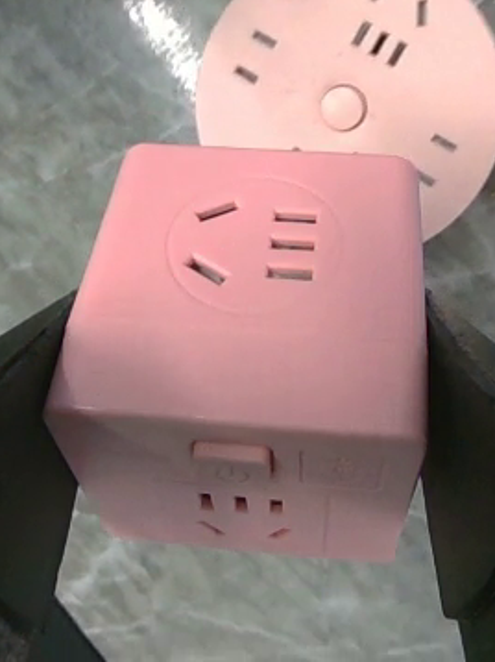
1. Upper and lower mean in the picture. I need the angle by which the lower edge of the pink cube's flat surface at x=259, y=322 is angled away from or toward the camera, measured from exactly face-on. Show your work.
Normal (right, down, forward): (-0.08, -0.51, -0.85)
Result: 32 degrees toward
